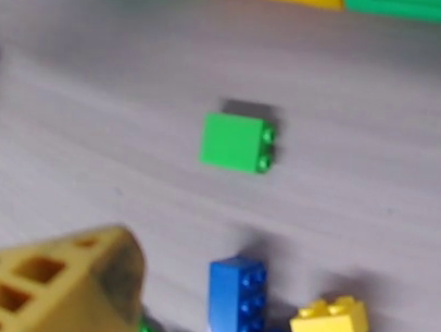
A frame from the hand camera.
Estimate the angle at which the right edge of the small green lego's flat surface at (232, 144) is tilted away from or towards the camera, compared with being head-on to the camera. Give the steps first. Normal (right, down, forward): [-0.50, -0.04, -0.87]
Result: Towards the camera by 28°
